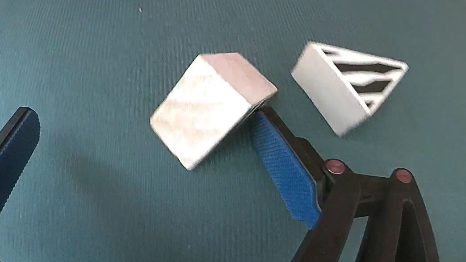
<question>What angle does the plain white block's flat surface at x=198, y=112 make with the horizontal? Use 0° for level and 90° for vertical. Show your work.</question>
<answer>Normal (right, down, forward): [-0.50, 0.08, -0.86]
Up: [0.15, -0.28, -0.95]
Result: 44 degrees</answer>
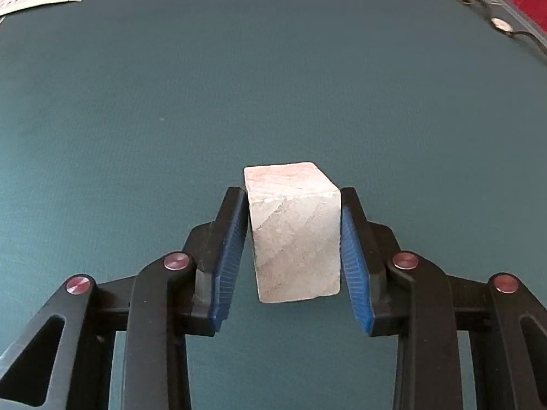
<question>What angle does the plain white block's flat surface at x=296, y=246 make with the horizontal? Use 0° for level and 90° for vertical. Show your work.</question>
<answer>Normal (right, down, forward): [0.11, 0.32, -0.94]
Up: [0.07, -0.50, -0.86]
Result: 49 degrees</answer>
